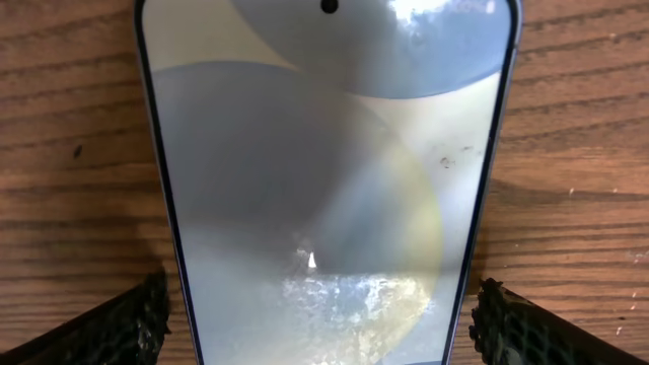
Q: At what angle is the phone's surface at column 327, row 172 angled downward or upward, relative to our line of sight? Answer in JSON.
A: {"direction": "down", "degrees": 21}
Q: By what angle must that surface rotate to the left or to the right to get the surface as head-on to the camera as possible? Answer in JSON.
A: {"turn": "left", "degrees": 2}
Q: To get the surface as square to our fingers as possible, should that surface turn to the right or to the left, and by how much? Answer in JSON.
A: {"turn": "left", "degrees": 2}
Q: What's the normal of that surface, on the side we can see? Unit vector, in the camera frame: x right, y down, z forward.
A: [0.03, 0.39, -0.92]
